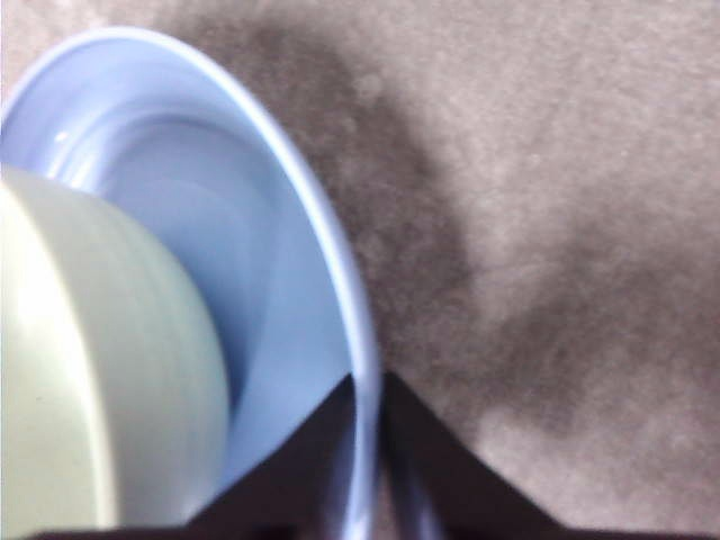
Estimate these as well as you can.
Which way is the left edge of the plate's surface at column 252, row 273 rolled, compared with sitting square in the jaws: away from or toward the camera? away
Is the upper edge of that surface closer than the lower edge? yes
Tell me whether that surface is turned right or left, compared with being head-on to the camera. left
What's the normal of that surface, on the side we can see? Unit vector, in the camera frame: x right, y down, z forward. (-0.59, 0.09, -0.81)
